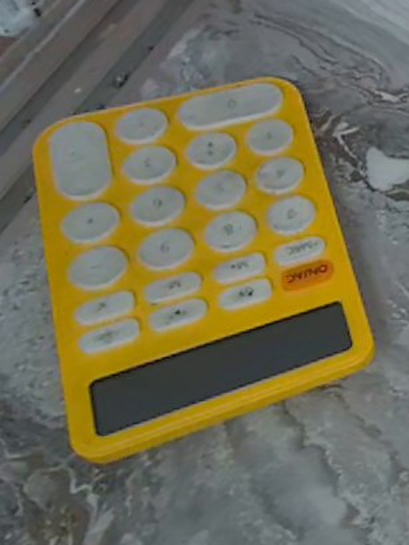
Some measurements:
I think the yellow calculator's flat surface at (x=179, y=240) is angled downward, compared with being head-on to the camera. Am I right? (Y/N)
N

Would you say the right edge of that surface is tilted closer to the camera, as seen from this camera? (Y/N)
Y

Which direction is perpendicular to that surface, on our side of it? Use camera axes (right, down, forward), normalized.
(-0.27, -0.51, -0.81)

